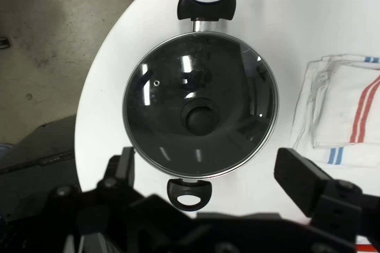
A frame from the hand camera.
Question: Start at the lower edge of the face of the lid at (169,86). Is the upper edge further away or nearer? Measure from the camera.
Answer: Nearer

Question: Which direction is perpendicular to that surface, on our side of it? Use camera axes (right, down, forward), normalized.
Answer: (0.11, 0.36, -0.93)

